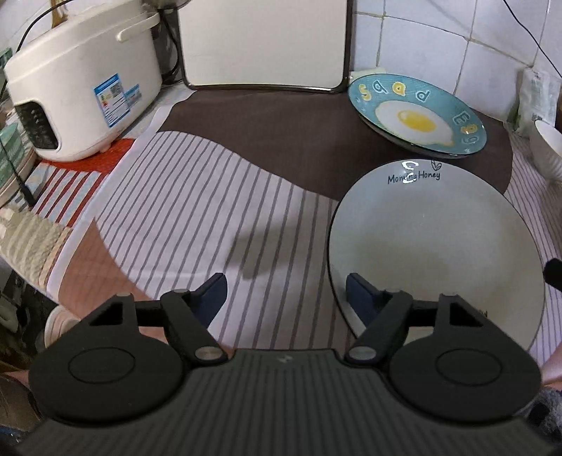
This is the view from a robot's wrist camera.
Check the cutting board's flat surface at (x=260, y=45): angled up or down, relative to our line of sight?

down

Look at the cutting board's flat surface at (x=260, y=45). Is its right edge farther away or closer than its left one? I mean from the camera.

closer

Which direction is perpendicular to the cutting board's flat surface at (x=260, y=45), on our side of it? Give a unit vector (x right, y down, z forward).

[-0.24, 0.73, -0.63]

